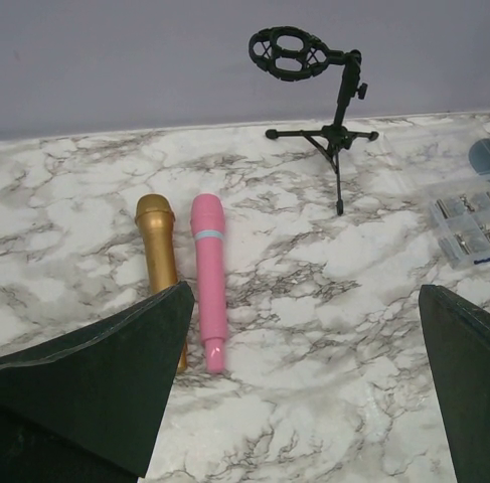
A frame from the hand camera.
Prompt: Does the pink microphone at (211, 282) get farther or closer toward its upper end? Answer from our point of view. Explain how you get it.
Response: Ends: upper (206, 194); lower (217, 372)
Axis, lower to upper (right, down, forward): x=-0.09, y=-0.88, z=0.47
Result: Farther

